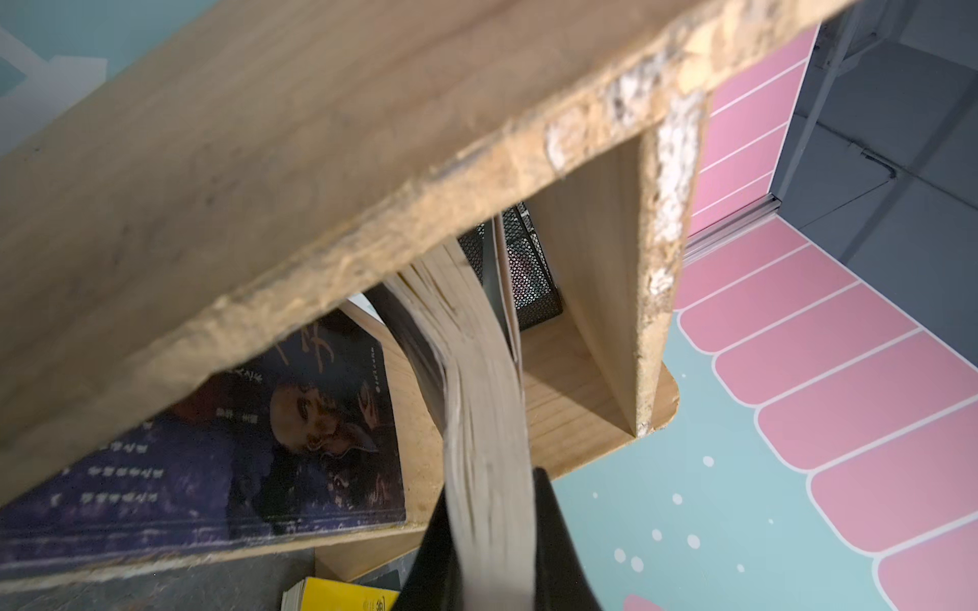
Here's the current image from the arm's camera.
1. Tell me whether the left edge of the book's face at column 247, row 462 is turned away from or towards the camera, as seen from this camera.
Towards.
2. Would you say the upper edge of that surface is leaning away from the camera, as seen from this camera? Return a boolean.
True
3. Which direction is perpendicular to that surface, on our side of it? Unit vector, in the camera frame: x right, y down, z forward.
(0.90, -0.41, -0.14)
